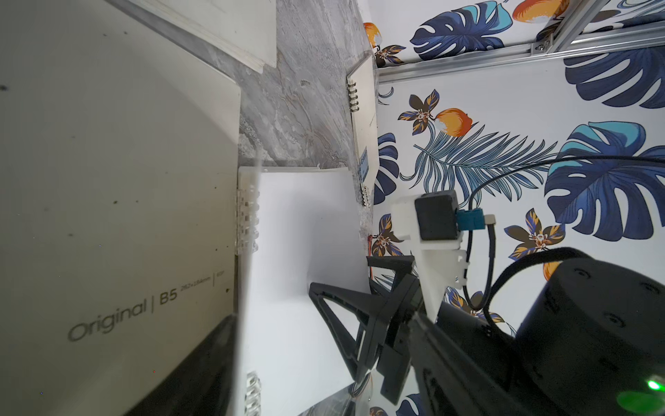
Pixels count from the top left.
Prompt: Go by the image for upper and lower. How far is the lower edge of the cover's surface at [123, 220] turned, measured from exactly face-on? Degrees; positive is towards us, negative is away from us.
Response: -5

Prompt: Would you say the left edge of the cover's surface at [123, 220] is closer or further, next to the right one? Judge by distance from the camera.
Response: closer

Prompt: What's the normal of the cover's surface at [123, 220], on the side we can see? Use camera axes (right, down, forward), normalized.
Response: (0.93, 0.05, -0.36)

